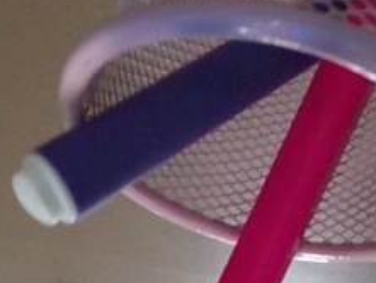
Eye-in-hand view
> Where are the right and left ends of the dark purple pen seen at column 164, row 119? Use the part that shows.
column 303, row 33 and column 23, row 207
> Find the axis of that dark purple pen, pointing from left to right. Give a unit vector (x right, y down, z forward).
x=0.80, y=-0.51, z=0.31
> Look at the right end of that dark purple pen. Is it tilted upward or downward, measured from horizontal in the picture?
Upward.
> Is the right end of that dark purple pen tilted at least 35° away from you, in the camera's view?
No.
